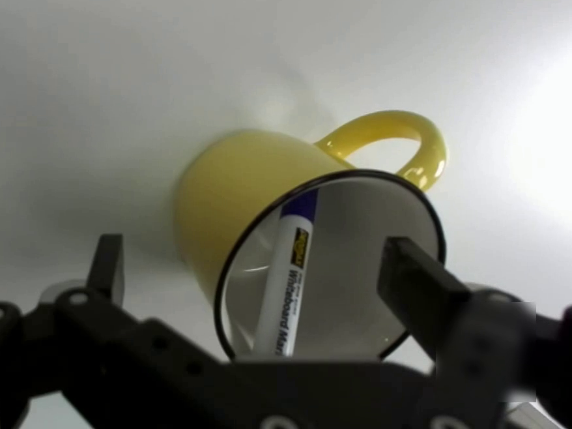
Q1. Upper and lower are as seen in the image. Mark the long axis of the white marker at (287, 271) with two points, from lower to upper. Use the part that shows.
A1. (270, 358) and (302, 187)

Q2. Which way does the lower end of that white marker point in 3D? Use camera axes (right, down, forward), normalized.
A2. x=-0.16, y=0.80, z=-0.57

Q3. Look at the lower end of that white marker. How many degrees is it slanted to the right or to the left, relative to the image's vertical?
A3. to the left by 10 degrees

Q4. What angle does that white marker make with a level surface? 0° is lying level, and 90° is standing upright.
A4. 45 degrees

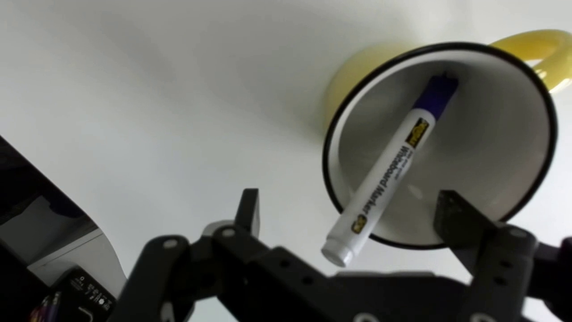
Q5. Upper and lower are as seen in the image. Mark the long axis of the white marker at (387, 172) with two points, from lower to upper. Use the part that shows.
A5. (333, 263) and (445, 74)

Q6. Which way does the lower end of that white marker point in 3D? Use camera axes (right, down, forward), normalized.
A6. x=-0.56, y=0.71, z=-0.42

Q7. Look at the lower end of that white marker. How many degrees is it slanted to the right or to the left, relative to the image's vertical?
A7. to the left by 31 degrees

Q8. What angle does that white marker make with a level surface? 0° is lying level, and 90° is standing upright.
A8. 45 degrees

